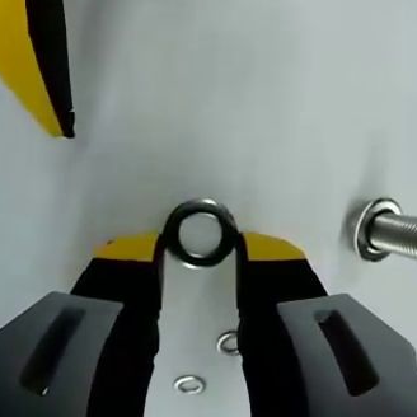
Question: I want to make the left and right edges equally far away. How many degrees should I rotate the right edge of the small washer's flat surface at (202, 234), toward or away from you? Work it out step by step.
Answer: Normal (right, down, forward): [0.04, 0.14, -0.99]
Result: turn it toward me by 1 degree

